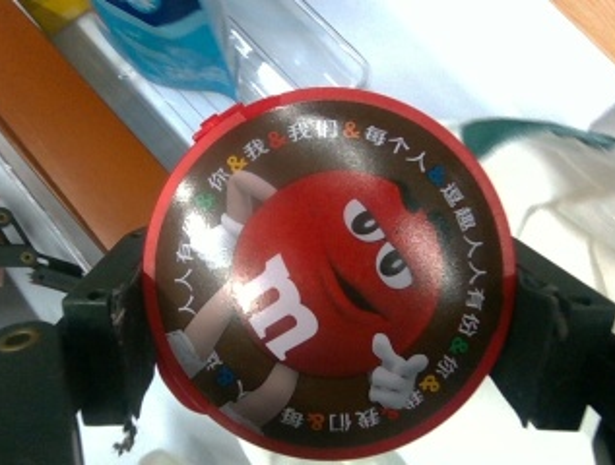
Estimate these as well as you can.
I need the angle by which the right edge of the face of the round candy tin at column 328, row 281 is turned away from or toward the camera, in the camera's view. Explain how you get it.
Normal (right, down, forward): x=0.06, y=0.05, z=-1.00
Result: 6° away from the camera
